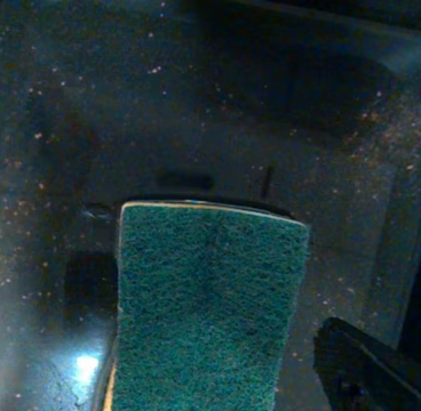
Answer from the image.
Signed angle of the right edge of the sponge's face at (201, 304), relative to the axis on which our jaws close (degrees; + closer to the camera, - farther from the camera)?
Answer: 3
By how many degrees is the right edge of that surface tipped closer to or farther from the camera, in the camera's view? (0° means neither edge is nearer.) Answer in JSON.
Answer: {"direction": "farther", "degrees": 5}
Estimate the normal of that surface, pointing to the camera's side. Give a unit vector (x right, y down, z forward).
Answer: x=0.11, y=0.03, z=-0.99
